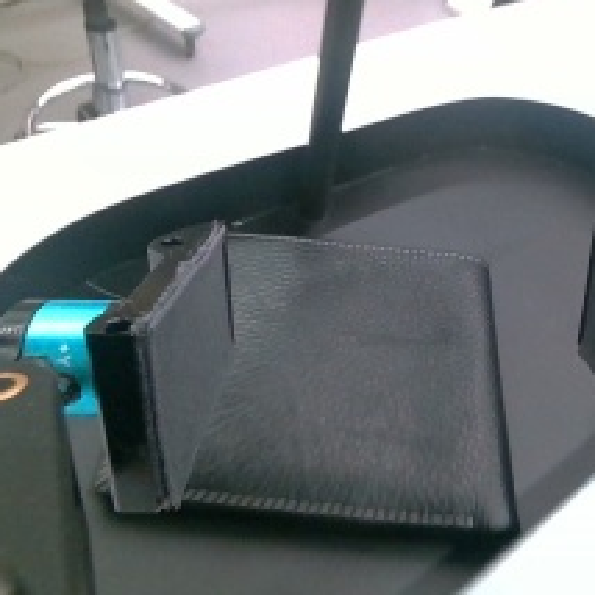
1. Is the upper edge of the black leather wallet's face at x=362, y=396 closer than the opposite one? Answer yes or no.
no
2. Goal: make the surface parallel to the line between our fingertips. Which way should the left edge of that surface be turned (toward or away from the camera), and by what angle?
turn it 6 degrees away from the camera
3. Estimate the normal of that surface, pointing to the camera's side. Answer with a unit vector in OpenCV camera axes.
[0.03, -0.63, -0.77]
